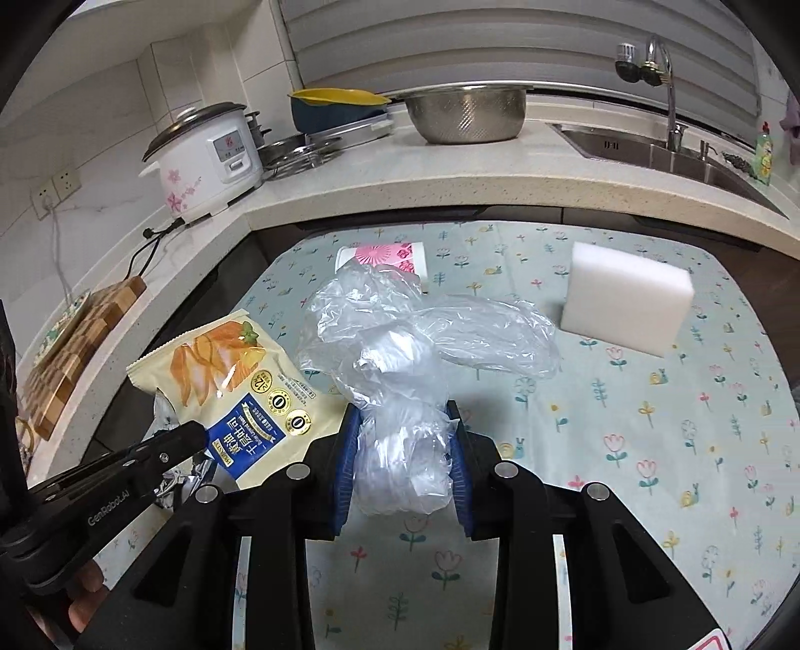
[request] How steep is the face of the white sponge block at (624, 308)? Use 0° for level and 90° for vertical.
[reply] 90 deg
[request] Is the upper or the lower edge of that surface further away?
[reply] the lower edge
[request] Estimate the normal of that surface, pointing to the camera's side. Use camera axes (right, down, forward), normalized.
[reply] (-0.50, 0.67, -0.55)
